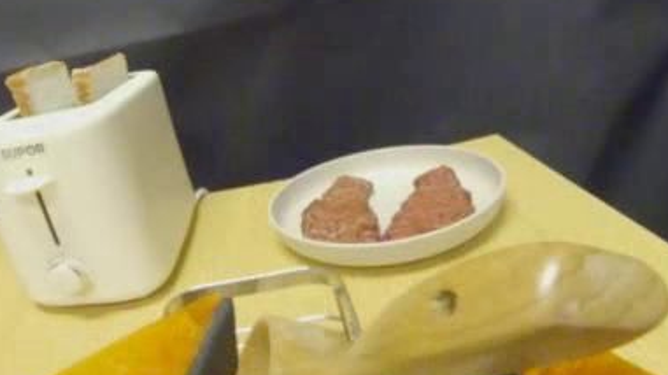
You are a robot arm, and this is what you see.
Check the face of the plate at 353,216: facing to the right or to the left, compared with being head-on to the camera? Left.
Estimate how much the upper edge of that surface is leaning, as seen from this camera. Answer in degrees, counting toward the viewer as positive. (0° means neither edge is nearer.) -59
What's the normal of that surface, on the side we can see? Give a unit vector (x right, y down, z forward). [-0.23, -0.87, -0.44]
